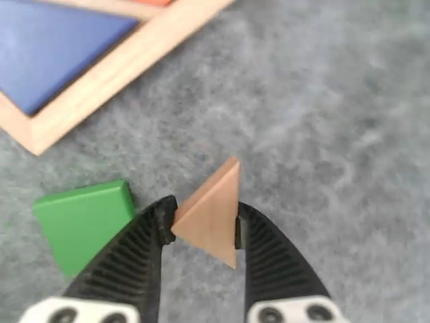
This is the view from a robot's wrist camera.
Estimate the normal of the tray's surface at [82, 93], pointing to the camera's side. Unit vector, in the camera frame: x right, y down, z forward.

x=0.05, y=0.31, z=-0.95

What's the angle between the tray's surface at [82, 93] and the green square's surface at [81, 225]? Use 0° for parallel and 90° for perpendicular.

6 degrees

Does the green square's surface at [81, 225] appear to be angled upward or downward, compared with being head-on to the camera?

Down

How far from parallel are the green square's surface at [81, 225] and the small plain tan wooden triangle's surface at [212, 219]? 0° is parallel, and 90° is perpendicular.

7 degrees

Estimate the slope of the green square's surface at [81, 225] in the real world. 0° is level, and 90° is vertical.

2 degrees

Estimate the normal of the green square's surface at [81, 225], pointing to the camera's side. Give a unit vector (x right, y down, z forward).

x=0.13, y=0.37, z=-0.92

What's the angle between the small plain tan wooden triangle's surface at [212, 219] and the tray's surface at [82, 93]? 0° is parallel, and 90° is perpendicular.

12 degrees

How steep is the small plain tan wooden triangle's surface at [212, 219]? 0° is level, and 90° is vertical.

8 degrees

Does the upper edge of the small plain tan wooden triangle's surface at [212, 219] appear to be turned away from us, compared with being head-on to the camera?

Nope

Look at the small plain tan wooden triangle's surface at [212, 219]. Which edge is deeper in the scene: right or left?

Right

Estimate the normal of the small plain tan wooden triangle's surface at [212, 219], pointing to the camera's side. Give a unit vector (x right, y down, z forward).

x=0.24, y=0.36, z=-0.90

